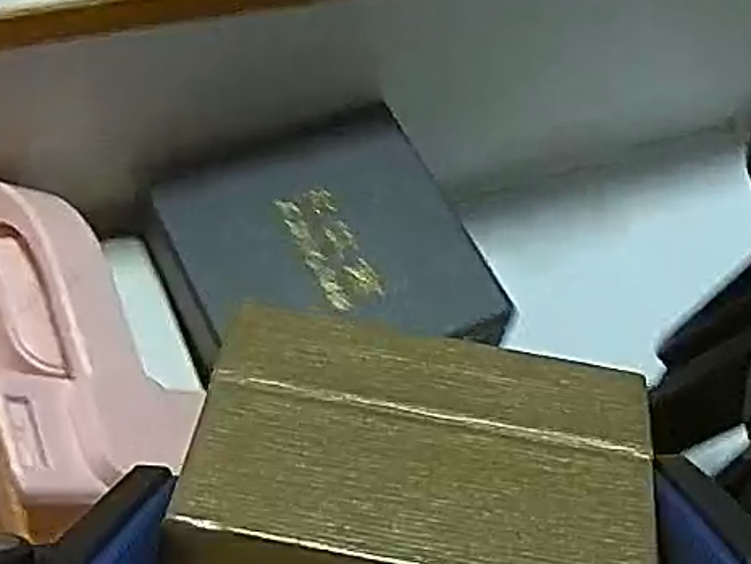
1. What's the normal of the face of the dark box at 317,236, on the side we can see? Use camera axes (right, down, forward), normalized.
[0.13, -0.51, -0.85]
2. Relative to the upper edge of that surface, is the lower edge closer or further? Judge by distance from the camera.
closer
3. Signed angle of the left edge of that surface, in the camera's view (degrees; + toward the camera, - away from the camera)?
6
